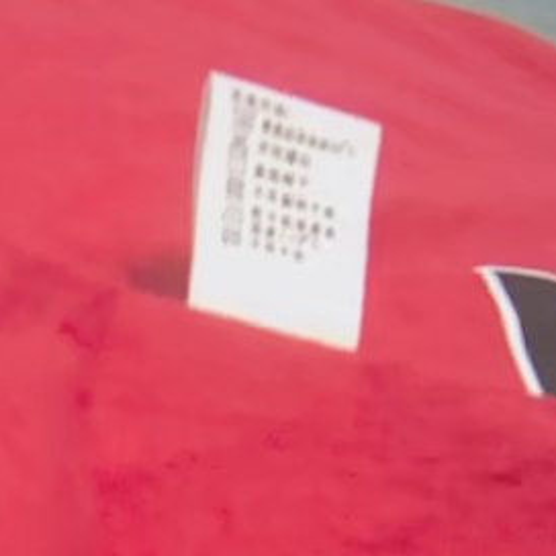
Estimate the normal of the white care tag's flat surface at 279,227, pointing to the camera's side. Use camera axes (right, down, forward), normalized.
[0.49, -0.09, -0.87]
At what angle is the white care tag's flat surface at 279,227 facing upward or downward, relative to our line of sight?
Upward by 8°
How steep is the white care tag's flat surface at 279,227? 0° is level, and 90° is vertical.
41°
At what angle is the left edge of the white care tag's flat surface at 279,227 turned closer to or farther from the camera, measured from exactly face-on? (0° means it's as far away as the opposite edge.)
Closer to the camera by 30°
